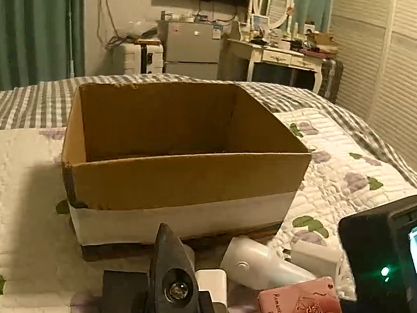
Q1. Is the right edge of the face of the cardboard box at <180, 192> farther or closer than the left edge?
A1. farther

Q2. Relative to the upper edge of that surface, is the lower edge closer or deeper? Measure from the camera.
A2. deeper

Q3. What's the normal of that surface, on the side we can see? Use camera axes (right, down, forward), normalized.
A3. x=0.35, y=0.49, z=-0.80

